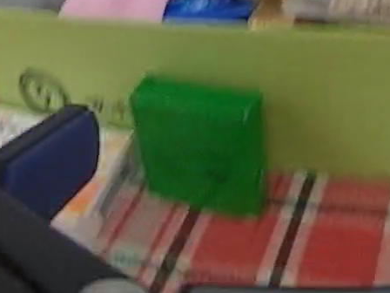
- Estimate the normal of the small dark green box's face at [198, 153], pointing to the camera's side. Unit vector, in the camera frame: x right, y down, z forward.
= x=-0.41, y=0.56, z=-0.72
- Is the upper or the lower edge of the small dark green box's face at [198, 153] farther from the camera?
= The lower edge.
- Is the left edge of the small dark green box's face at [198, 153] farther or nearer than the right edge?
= Farther.
